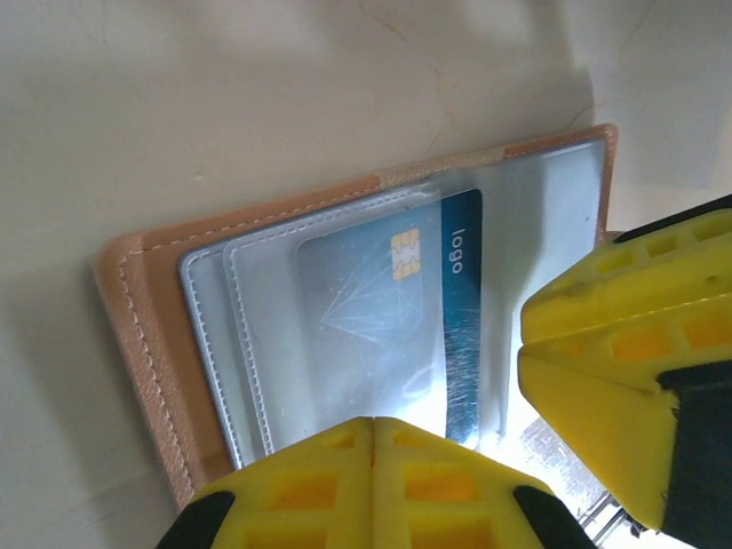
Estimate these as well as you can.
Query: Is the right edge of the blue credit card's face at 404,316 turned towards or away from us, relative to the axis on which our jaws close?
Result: Away.
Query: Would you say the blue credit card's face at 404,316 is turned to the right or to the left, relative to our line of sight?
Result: Right.
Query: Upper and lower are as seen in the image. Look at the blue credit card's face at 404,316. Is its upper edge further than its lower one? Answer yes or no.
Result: No.
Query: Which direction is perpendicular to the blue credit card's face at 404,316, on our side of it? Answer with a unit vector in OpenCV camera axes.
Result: x=0.58, y=0.26, z=-0.77
